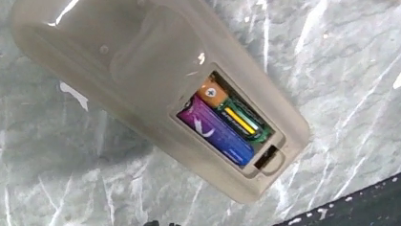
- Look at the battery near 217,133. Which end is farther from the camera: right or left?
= right
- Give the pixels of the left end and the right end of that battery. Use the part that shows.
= 185,105 and 249,160
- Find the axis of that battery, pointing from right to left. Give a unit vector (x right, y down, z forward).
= [-0.60, -0.52, -0.61]
